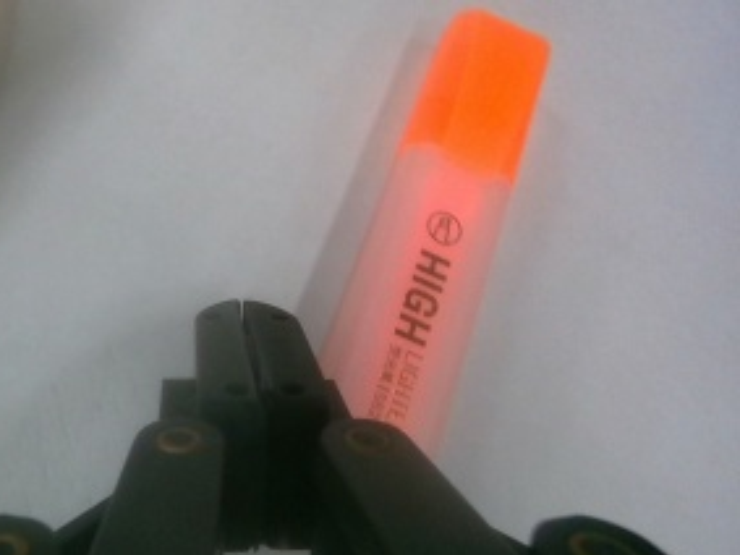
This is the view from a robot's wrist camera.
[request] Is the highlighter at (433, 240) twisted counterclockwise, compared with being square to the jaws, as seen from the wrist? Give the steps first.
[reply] Ends: upper (504, 13); lower (372, 433)
Axis, lower to upper (right, down, forward): [0.28, -0.90, 0.34]
Fingers: [-0.30, -0.24, 0.92]
Result: No
